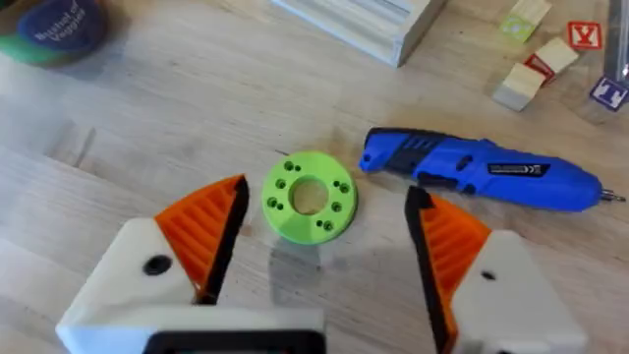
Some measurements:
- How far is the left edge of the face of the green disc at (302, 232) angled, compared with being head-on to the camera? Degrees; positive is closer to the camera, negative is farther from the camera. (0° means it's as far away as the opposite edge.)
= -7
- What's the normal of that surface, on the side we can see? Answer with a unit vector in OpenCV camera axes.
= (-0.09, -0.24, -0.97)
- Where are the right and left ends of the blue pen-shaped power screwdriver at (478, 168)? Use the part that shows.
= (624, 202) and (365, 142)
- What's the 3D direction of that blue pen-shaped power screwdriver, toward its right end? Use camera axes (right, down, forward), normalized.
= (0.94, 0.25, -0.23)
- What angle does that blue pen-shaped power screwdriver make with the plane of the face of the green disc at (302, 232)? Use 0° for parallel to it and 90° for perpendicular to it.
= 4 degrees
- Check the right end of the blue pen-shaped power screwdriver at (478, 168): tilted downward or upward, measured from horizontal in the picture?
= Down
